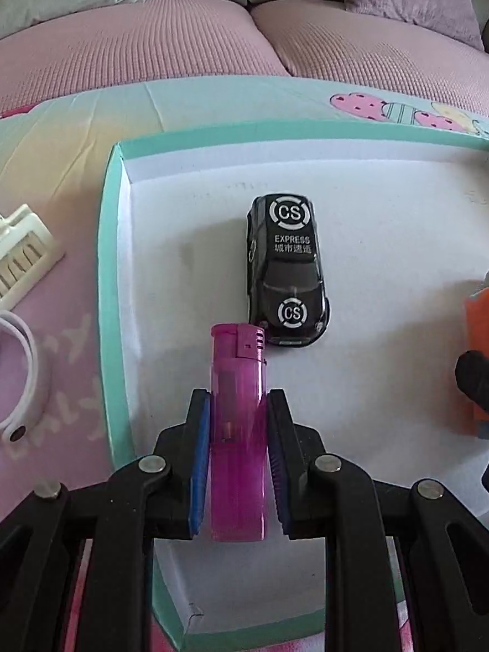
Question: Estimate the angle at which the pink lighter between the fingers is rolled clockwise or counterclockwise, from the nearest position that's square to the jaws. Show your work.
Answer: Ends: upper column 238, row 323; lower column 236, row 542
Axis, lower to upper (right, down, forward): (0.00, -0.96, 0.28)
Fingers: (-0.04, -0.30, 0.95)
Result: clockwise by 1°

